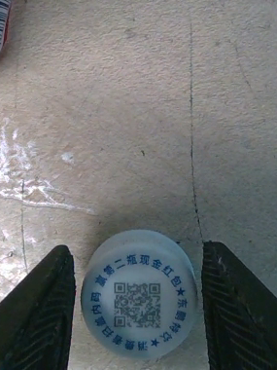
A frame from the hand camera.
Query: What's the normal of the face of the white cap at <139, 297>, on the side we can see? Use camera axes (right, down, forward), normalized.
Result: [0.01, 0.12, -0.99]
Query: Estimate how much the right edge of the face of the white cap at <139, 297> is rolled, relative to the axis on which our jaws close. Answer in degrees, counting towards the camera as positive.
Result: -1
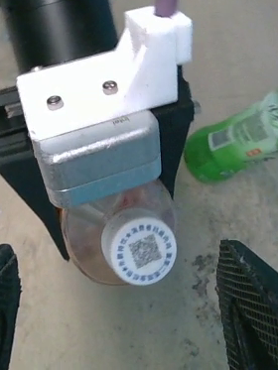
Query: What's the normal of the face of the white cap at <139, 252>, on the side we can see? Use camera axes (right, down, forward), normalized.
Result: [0.27, 0.14, -0.95]
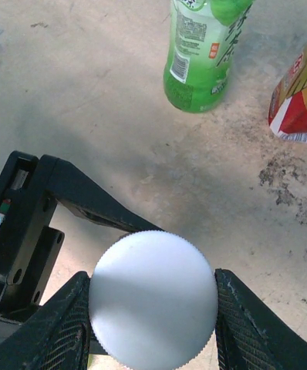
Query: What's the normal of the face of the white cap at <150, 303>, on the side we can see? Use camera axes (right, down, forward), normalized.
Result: [0.01, -0.21, -0.98]
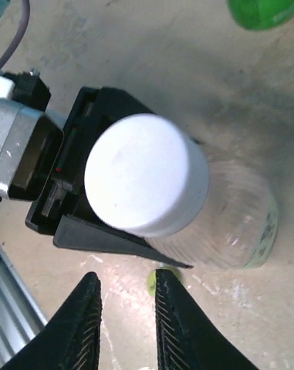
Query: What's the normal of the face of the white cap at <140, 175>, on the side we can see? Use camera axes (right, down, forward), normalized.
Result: [-0.30, -0.13, -0.94]
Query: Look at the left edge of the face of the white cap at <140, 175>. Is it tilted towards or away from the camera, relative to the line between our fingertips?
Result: Away.
